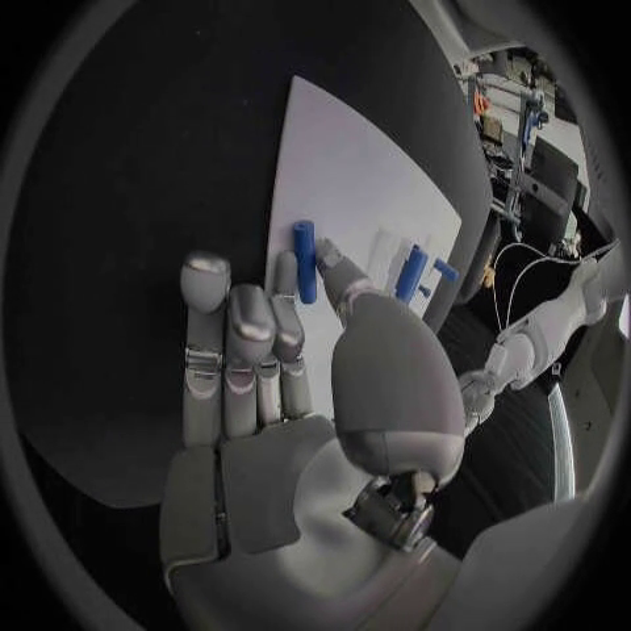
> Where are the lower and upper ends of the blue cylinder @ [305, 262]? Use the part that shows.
[308, 303] and [302, 221]
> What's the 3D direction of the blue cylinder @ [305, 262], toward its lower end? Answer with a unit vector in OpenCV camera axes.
[0.06, 0.84, 0.53]
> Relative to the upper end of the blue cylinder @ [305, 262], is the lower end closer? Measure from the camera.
no
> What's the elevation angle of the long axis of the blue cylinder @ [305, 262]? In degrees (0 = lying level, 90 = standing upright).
11°
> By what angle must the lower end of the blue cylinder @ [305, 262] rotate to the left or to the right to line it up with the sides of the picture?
turn it to the left by 4°
